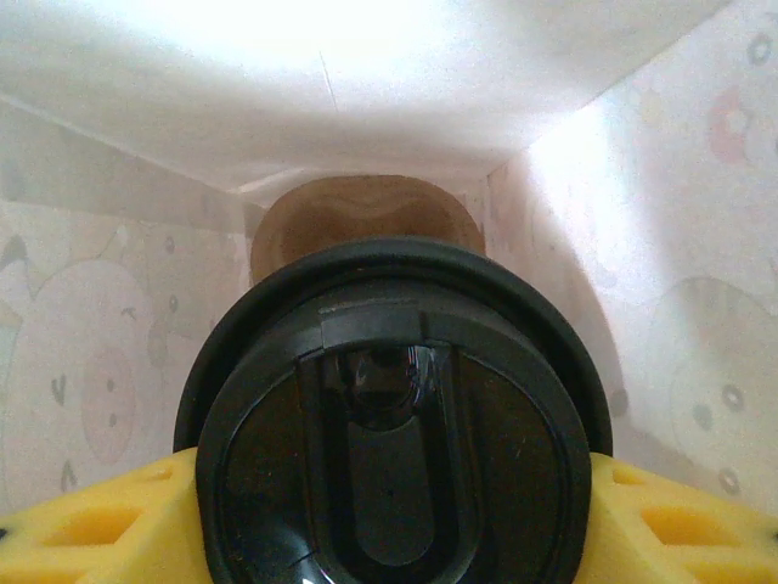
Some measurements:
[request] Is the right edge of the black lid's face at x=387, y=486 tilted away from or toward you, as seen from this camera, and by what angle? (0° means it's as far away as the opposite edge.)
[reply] away from me by 1 degree
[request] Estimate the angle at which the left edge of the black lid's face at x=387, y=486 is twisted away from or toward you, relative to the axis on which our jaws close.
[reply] toward me by 2 degrees
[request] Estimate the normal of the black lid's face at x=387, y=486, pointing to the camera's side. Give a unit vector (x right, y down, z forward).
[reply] [0.02, 0.02, -1.00]
